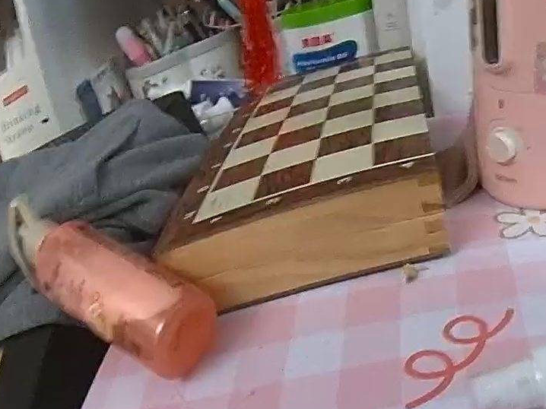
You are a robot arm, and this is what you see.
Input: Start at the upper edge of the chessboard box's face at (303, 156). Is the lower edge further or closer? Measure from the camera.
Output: closer
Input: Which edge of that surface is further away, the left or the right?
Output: the left edge
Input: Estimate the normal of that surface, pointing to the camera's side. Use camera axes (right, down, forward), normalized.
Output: x=-0.33, y=-0.85, z=-0.40
